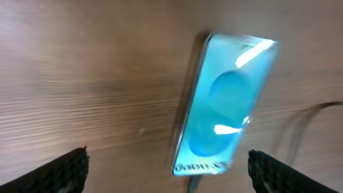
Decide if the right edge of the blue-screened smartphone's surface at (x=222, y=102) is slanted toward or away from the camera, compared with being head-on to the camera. away from the camera
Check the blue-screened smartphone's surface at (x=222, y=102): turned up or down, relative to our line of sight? down
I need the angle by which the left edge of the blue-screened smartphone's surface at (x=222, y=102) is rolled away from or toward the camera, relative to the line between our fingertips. 16° toward the camera
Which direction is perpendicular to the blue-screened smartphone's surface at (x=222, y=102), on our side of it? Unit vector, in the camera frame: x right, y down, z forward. [0.26, 0.42, -0.87]
